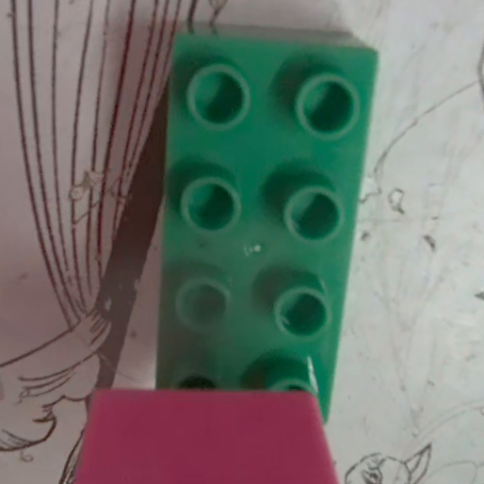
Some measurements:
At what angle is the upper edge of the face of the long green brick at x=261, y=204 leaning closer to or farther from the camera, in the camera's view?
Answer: 18 degrees closer to the camera
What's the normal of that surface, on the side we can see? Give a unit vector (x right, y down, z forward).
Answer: x=-0.01, y=0.36, z=-0.93
